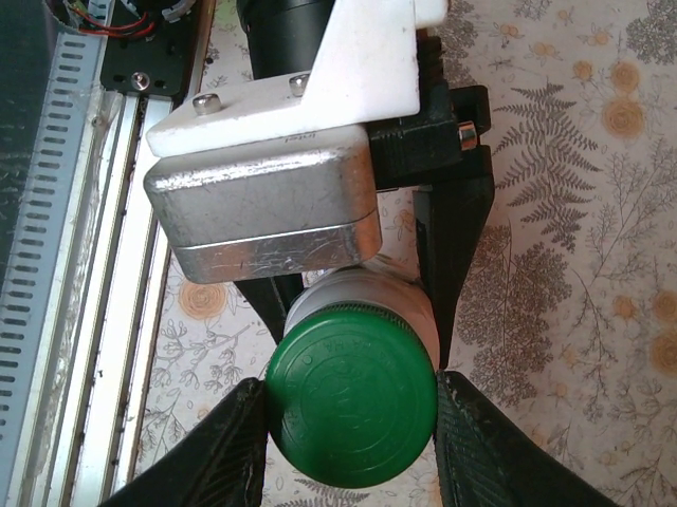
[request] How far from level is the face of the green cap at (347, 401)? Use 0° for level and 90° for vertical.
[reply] 13 degrees.
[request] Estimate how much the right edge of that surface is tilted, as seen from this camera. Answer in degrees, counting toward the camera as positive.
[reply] 5
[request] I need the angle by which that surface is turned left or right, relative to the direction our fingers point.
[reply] Left by 5 degrees.
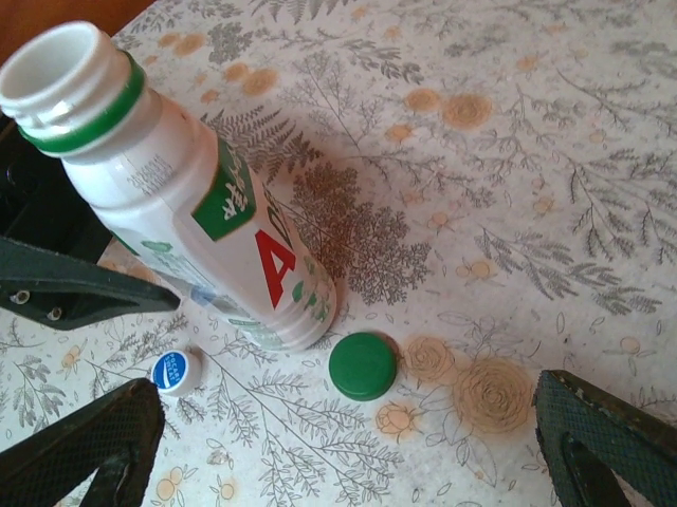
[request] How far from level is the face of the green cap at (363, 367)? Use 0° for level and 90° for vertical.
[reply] 4 degrees.
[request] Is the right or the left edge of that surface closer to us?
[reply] Right.
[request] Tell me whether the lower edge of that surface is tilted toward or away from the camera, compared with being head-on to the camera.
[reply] Toward.
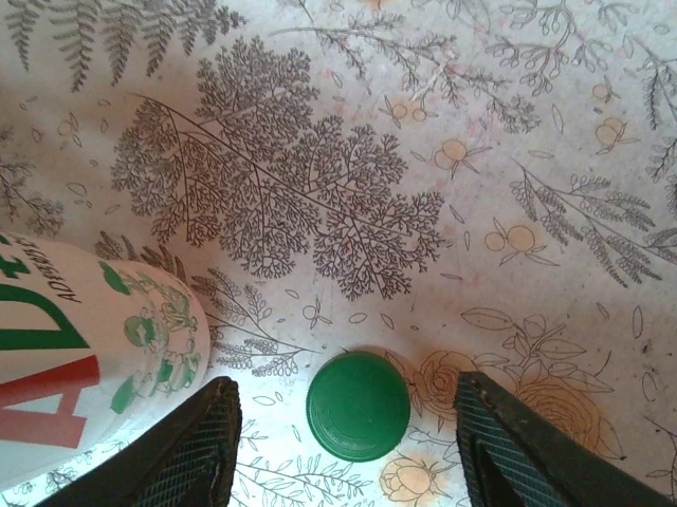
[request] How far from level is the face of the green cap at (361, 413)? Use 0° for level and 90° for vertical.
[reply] 1 degree.
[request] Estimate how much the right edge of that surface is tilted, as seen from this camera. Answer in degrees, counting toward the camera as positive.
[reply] 2
